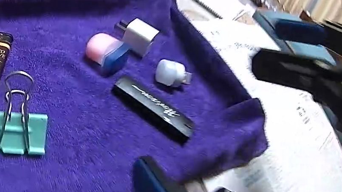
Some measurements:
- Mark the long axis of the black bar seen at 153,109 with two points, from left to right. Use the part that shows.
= 115,83 and 190,135
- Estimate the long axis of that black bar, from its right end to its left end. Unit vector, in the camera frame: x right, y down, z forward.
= [-0.84, -0.55, 0.00]
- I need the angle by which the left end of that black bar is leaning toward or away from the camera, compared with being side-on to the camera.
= 2° away.
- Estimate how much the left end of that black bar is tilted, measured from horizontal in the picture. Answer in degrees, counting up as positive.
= 35
